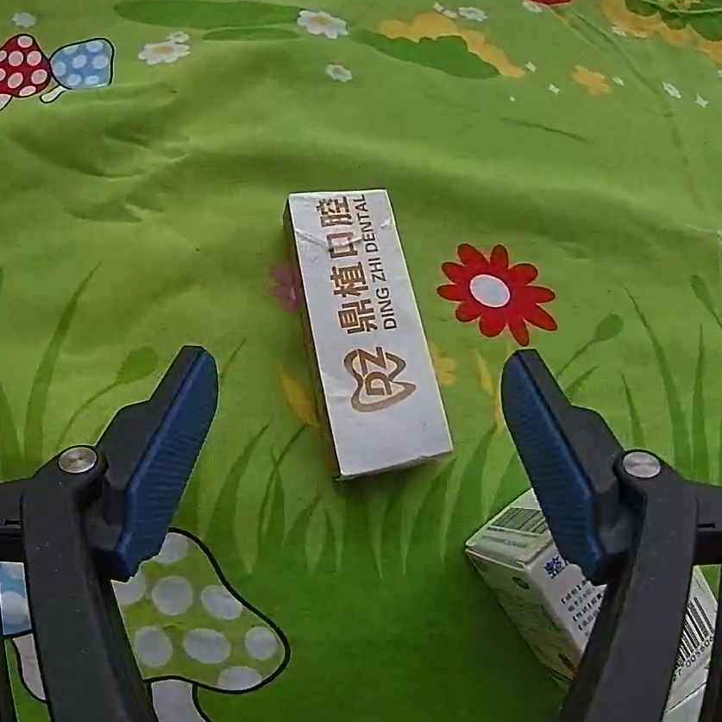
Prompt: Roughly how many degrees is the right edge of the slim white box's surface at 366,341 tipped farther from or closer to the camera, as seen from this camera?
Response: 10 degrees farther

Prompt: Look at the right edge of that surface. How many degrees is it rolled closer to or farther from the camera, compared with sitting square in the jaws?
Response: 8 degrees farther

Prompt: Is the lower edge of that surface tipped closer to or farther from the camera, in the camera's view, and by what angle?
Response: 14 degrees closer

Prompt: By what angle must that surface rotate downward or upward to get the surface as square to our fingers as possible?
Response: turn it 43 degrees down

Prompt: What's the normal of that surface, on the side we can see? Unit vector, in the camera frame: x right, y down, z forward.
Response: x=0.16, y=-0.21, z=-0.96

